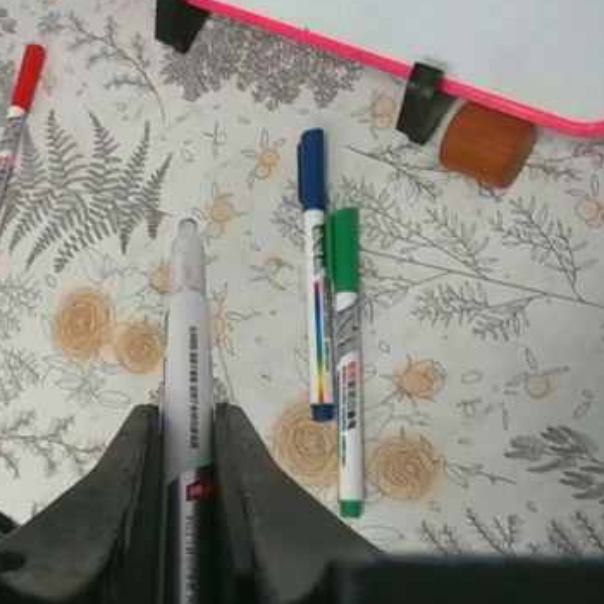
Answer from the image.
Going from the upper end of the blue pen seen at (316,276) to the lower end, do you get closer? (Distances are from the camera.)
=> Yep.
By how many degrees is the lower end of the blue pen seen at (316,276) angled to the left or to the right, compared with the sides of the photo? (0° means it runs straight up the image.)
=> Right by 2°.
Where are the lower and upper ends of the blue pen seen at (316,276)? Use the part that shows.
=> (321,420) and (310,129)
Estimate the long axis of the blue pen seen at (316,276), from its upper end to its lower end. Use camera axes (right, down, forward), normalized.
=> (0.04, 0.96, -0.27)
